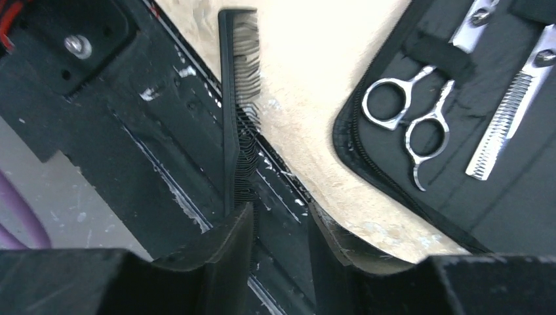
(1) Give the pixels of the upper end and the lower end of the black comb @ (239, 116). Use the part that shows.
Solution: (241, 8) and (238, 214)
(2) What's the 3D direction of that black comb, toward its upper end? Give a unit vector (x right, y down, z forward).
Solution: [0.03, -0.99, -0.10]
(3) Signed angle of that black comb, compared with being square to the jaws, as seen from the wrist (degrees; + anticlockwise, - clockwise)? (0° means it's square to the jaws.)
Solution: -2
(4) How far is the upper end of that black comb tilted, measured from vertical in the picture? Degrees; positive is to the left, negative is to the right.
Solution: -1
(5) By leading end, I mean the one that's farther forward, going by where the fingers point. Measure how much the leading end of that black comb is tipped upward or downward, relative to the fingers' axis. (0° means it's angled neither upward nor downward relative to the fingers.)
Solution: Up by 50 degrees
